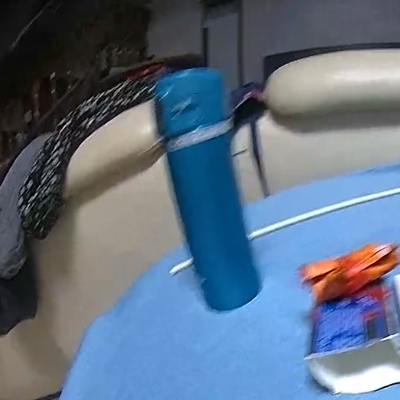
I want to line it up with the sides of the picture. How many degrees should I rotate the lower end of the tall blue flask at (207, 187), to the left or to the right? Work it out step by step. Ends: lower (235, 308); upper (196, 65)
Result: Turn it 9 deg left
